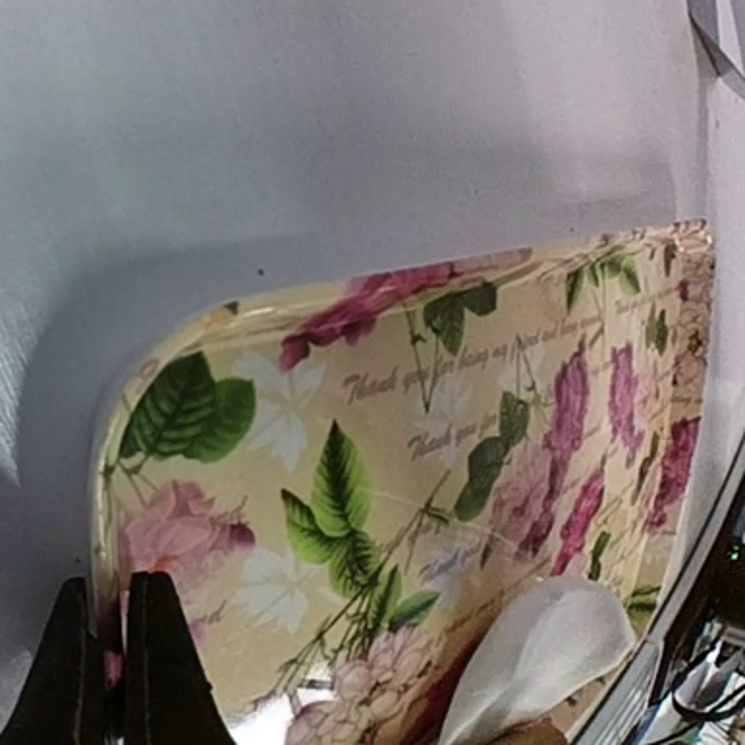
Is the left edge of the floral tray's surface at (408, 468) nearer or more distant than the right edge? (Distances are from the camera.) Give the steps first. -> Normal (right, down, forward): x=0.74, y=0.18, z=-0.64
Result: Nearer
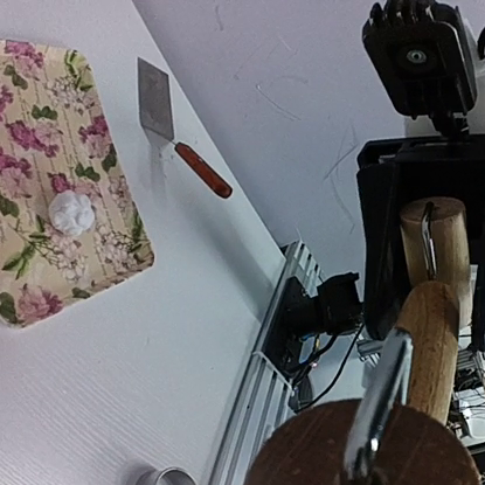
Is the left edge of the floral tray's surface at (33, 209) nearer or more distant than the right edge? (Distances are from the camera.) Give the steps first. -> Normal (right, down, forward): x=0.79, y=-0.35, z=-0.51
Result: Nearer
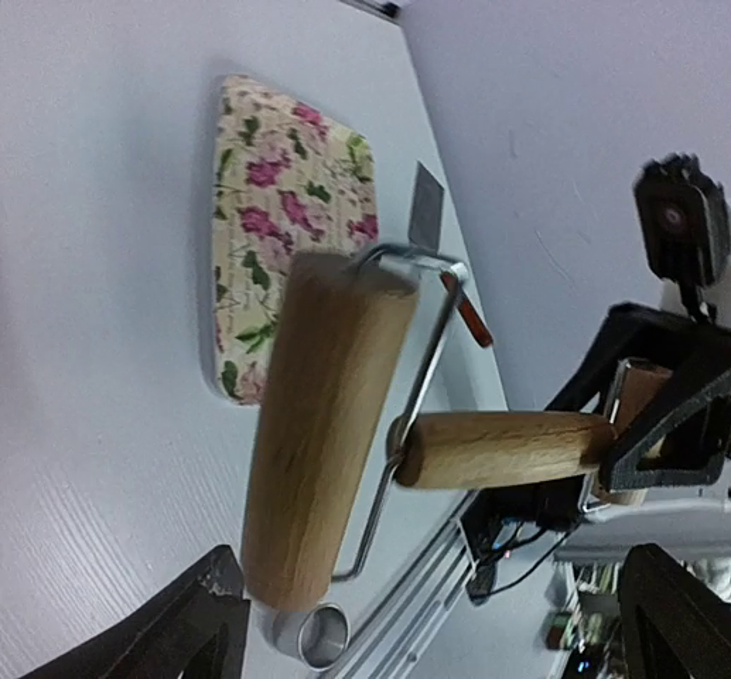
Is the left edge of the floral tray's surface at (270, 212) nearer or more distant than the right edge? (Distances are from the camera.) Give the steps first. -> Normal (right, down, forward): x=0.76, y=-0.14, z=-0.63
Result: Nearer
